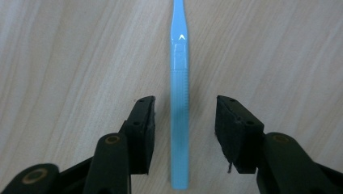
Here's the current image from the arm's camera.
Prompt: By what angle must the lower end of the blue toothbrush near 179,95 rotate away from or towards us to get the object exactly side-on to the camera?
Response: Turn it 7° towards us.

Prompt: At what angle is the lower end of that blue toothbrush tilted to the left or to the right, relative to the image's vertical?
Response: 1° to the right.

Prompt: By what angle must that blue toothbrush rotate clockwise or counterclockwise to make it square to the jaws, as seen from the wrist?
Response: Turn it 1° clockwise.

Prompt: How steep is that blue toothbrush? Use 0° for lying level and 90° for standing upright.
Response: 1°.

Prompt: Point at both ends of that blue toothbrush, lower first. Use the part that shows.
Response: 180,189 and 178,0

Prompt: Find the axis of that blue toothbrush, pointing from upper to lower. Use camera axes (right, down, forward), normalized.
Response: [0.02, 1.00, 0.10]

